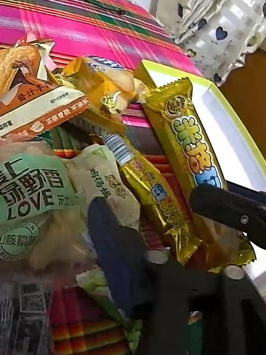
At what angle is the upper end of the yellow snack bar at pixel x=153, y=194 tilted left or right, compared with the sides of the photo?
left by 34 degrees
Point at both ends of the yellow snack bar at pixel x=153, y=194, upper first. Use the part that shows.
x=109, y=131 and x=193, y=257
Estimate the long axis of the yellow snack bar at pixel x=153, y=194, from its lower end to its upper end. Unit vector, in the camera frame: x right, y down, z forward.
(-0.57, -0.81, 0.15)
